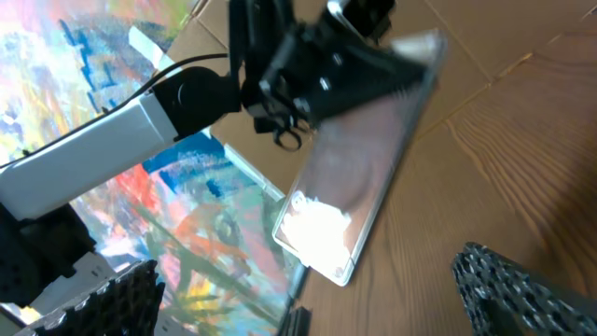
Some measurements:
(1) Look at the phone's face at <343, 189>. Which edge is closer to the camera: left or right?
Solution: the right edge
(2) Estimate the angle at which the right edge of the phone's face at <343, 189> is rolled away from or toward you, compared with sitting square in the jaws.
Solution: 44 degrees toward me
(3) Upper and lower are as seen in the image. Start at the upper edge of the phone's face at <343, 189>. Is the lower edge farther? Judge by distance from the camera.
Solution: no
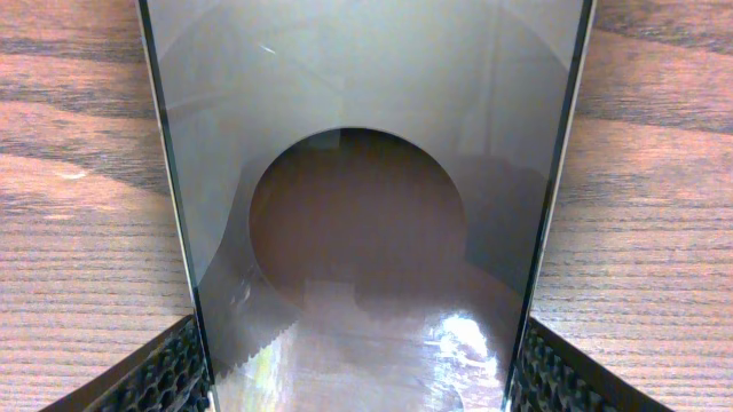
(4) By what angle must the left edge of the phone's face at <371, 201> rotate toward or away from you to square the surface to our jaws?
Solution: turn it 1 degree toward me
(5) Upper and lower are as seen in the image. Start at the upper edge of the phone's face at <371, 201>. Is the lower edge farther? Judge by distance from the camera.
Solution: yes
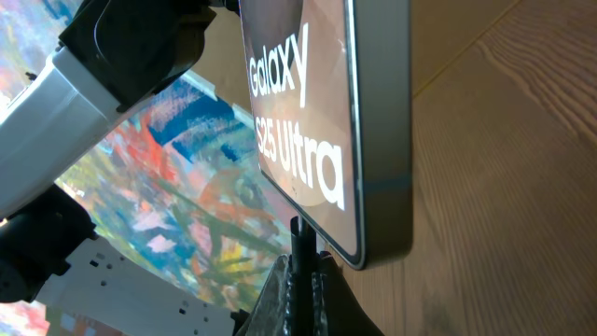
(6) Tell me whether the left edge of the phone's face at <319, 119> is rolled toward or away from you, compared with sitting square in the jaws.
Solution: away from me
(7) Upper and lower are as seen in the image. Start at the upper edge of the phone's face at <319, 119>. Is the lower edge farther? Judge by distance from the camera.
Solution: yes
